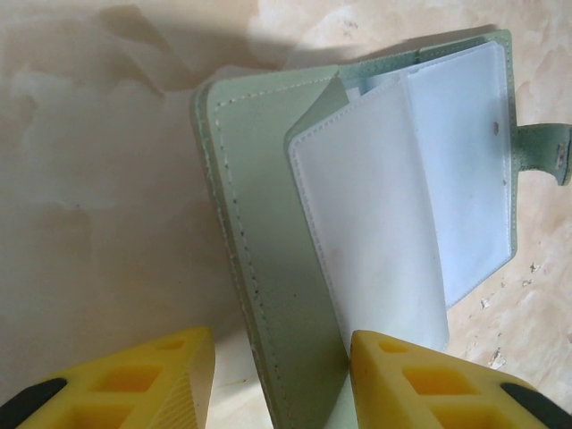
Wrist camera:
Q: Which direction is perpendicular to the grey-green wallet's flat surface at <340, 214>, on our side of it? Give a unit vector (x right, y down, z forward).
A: x=0.66, y=0.04, z=-0.75
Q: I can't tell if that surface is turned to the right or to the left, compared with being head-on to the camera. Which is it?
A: Right
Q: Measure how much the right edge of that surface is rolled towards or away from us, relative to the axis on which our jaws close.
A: 41° away
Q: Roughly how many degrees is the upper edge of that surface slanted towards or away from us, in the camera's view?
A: 3° towards
